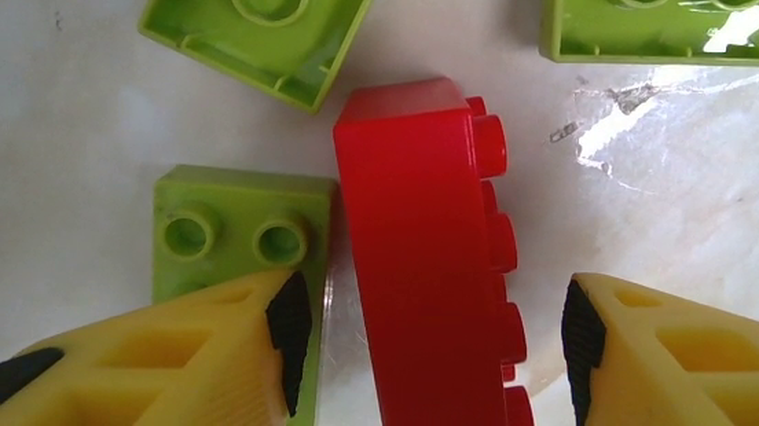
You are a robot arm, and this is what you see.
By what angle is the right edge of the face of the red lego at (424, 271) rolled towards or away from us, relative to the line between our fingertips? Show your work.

Normal (right, down, forward): [-0.06, 0.37, -0.93]
Line between the fingertips: [1.00, 0.02, -0.10]
Result: 2° away

